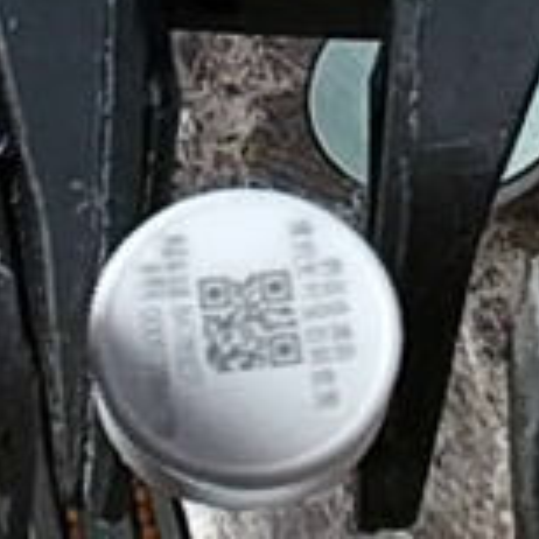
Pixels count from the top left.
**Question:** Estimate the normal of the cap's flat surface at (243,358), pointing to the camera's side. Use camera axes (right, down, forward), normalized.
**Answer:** [-0.02, -0.15, -0.99]

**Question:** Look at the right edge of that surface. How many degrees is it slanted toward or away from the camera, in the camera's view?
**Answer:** 2° toward the camera

